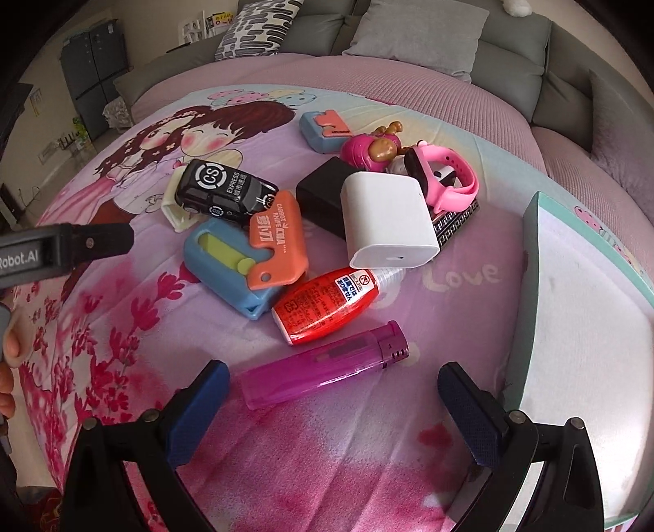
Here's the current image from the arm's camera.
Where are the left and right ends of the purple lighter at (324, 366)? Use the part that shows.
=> (242, 391) and (404, 335)
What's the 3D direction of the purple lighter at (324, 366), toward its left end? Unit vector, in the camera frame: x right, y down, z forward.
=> (-0.94, 0.29, -0.16)
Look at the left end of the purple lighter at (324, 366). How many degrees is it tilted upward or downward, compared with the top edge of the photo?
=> 19° down
